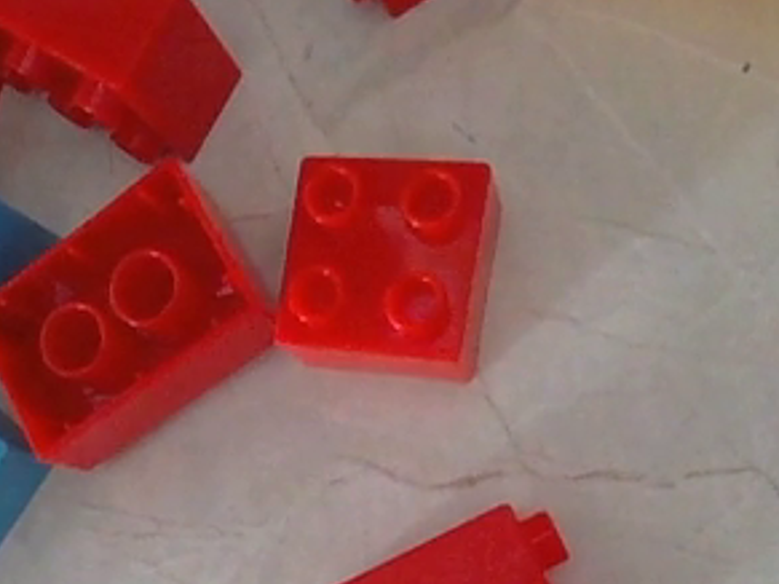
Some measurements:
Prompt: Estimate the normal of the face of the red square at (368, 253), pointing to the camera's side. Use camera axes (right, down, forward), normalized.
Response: (-0.16, -0.22, -0.96)

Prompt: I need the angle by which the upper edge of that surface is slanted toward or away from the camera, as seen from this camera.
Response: 15° away from the camera

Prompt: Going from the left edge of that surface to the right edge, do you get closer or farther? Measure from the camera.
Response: closer

